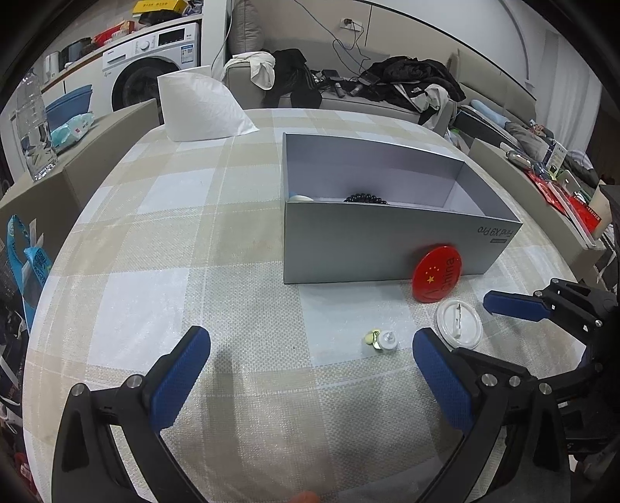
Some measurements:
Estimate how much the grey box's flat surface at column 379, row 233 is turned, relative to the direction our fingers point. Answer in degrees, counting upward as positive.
-35

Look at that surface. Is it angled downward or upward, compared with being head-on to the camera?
Down.

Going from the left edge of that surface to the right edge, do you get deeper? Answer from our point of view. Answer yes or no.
Yes.

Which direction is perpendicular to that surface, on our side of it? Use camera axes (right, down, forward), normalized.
x=0.10, y=0.73, z=-0.67

